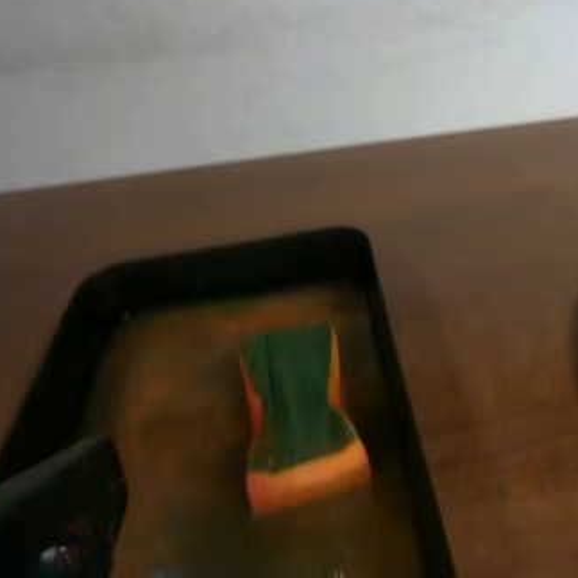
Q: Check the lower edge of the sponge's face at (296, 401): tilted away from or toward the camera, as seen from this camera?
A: Toward the camera.
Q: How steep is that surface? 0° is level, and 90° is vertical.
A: 6 deg.
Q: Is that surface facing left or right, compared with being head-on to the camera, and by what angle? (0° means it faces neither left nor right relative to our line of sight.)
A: Left by 8 deg.
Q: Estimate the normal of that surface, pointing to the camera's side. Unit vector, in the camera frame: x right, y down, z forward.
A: x=-0.10, y=-0.76, z=-0.64
